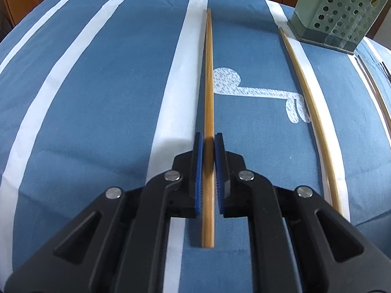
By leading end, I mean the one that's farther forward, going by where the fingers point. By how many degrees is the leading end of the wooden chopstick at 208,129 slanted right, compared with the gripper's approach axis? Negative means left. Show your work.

Ends: upper 209,9; lower 208,248
Axis, lower to upper (right, down, forward): (0.04, -0.92, 0.39)
Fingers: (0.05, -0.52, 0.85)
Result: 1

